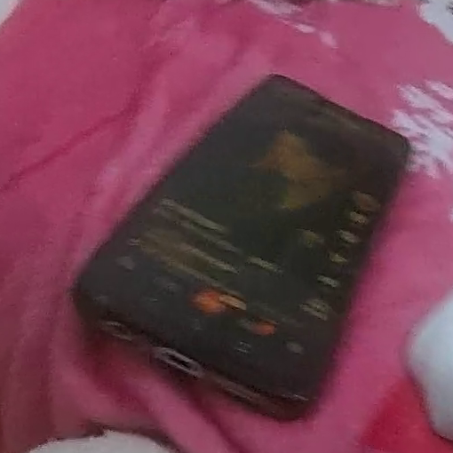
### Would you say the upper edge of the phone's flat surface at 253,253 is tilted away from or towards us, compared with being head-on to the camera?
away

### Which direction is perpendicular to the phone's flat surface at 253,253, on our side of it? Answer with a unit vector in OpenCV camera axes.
[0.27, -0.71, -0.65]

